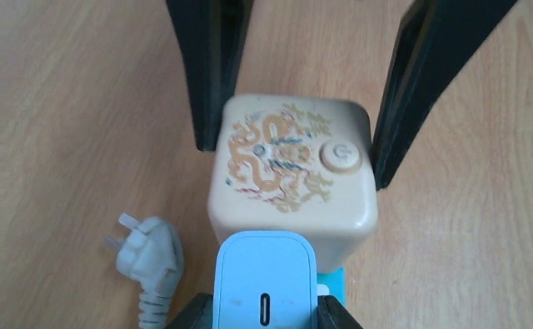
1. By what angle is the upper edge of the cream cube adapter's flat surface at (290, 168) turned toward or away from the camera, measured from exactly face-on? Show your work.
Normal (right, down, forward): x=0.02, y=-0.49, z=-0.87
Result: away by 29 deg
